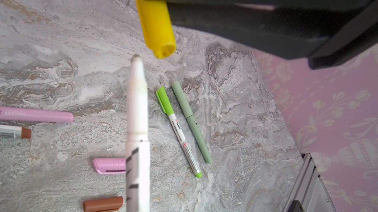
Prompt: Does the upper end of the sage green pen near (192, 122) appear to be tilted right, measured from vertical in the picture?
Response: No.

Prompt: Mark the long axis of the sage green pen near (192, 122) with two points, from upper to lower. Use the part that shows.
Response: (173, 81) and (210, 163)

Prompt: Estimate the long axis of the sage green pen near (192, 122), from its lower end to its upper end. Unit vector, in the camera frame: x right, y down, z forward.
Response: (-0.45, -0.89, 0.05)

